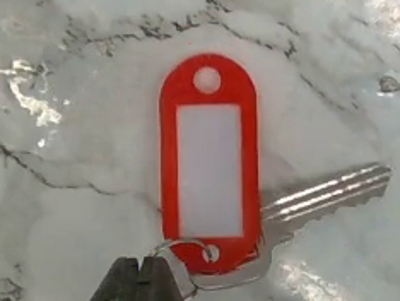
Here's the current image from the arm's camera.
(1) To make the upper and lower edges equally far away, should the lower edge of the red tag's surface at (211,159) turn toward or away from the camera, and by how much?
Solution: Turn it 5° toward the camera
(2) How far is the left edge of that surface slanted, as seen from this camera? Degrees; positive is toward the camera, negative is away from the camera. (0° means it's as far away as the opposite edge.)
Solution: -1
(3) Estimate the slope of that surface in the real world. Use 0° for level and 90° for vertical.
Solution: 11°
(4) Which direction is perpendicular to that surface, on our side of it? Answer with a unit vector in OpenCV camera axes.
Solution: [-0.03, 0.07, -1.00]
